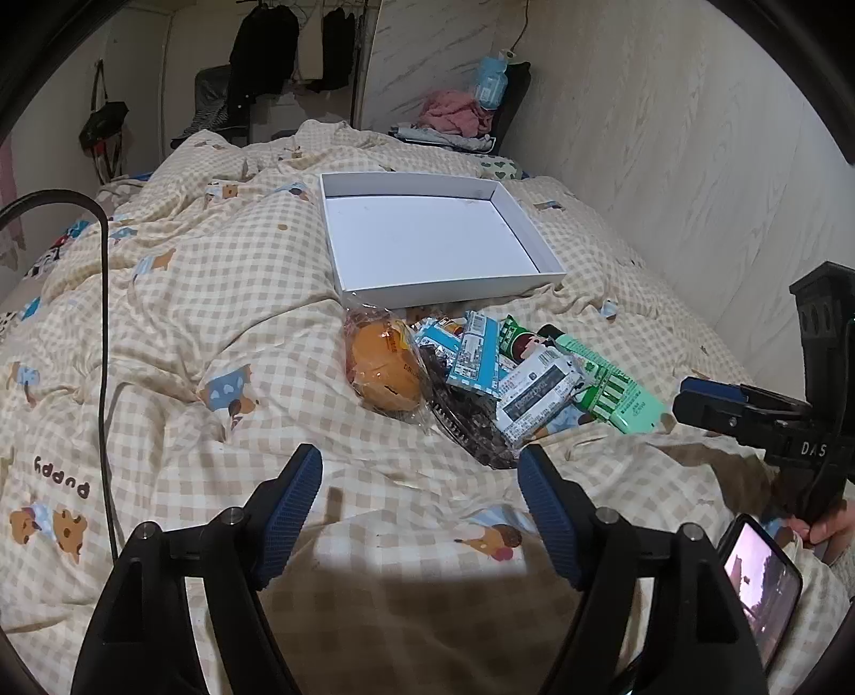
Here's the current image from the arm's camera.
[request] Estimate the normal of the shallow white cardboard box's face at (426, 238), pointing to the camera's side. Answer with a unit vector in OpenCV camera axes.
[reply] [0.26, -0.51, -0.82]
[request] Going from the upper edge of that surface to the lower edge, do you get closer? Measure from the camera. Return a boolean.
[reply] true
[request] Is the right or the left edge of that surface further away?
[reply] the right edge
